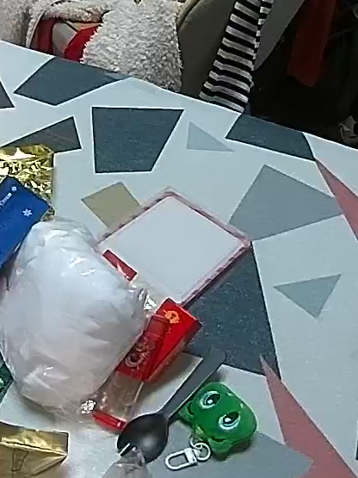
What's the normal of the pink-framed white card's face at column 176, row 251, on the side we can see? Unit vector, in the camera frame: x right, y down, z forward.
[0.14, -0.70, -0.70]
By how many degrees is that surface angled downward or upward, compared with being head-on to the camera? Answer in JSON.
{"direction": "up", "degrees": 43}
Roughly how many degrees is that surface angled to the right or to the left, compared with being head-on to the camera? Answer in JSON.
{"direction": "right", "degrees": 11}
